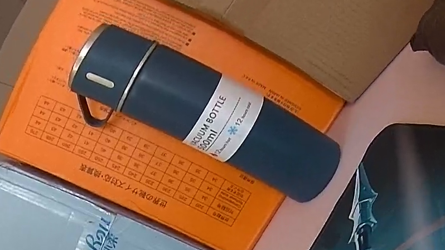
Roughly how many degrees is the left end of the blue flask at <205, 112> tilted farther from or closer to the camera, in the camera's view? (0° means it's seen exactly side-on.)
5° closer
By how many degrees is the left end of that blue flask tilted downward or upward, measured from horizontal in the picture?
27° up
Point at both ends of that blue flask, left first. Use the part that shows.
<77, 55> and <328, 182>
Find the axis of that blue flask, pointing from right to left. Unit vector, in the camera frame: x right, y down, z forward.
(-0.87, -0.48, -0.13)
